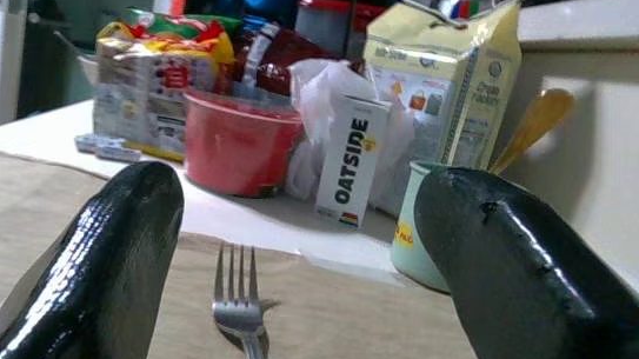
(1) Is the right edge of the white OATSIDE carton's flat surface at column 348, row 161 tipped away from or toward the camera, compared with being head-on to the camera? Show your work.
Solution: Normal (right, down, forward): x=-0.26, y=0.30, z=-0.92
Result: toward
